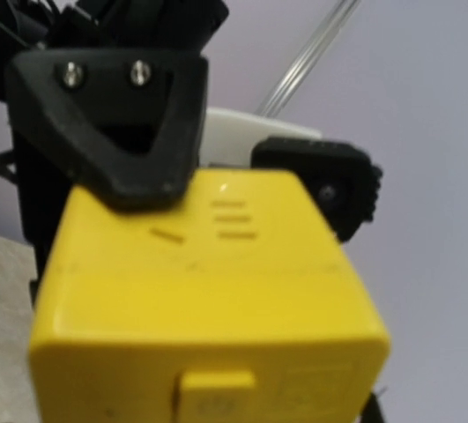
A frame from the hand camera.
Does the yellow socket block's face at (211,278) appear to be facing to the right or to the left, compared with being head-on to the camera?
right
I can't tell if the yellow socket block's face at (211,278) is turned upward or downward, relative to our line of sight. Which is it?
up
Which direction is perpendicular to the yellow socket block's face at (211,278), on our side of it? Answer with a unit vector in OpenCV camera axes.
x=0.16, y=-0.83, z=-0.53
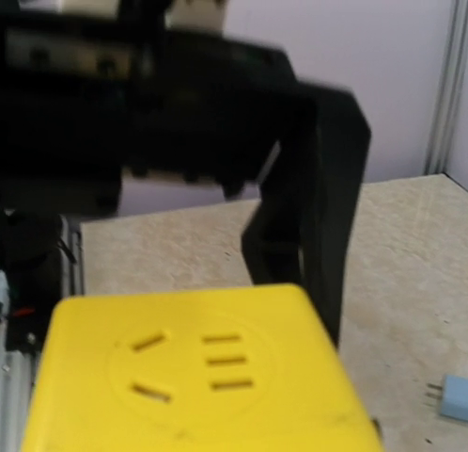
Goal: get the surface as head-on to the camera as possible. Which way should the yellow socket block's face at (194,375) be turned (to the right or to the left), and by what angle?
turn it left by 1 degree
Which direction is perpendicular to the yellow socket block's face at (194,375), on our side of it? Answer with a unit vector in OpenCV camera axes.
x=0.05, y=-0.89, z=-0.45
